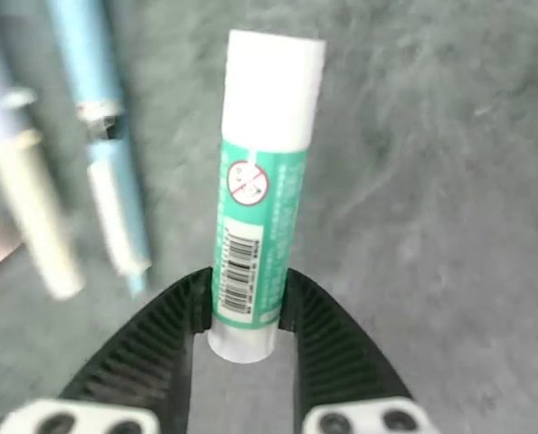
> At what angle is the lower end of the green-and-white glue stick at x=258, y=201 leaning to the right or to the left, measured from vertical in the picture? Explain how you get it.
Ends: lower x=243, y=363; upper x=274, y=34
Result: Left by 5 degrees
